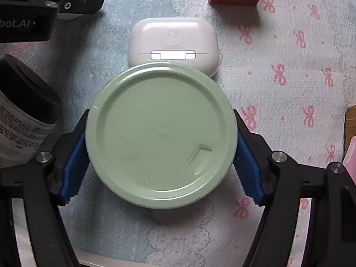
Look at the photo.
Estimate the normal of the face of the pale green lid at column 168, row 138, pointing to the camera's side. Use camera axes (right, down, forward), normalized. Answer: (0.08, -0.04, -1.00)
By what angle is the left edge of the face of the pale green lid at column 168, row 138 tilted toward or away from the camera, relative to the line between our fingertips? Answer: 0°
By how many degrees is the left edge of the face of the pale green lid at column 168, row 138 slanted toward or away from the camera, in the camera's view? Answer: 2° toward the camera
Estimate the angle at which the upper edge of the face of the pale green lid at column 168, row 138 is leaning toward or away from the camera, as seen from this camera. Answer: 1° away from the camera
